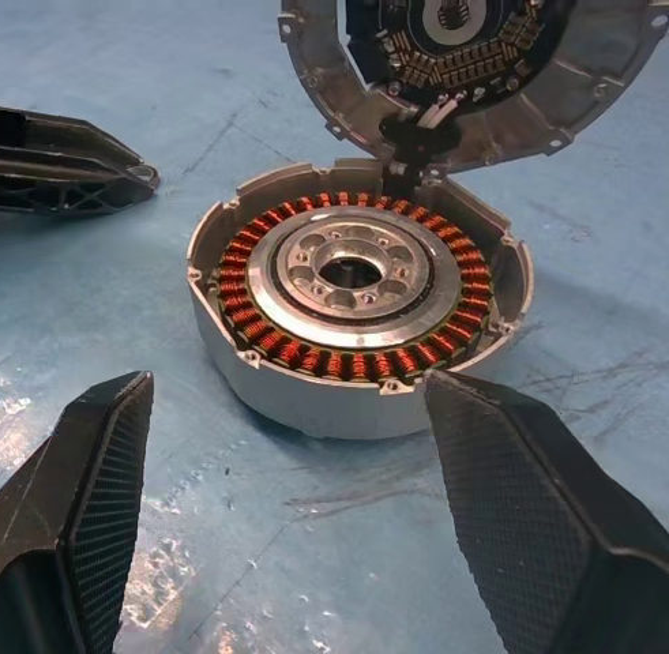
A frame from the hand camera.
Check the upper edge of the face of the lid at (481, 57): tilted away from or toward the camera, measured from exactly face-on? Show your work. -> Normal (right, down, forward): (-0.25, 0.71, -0.66)
Result: toward
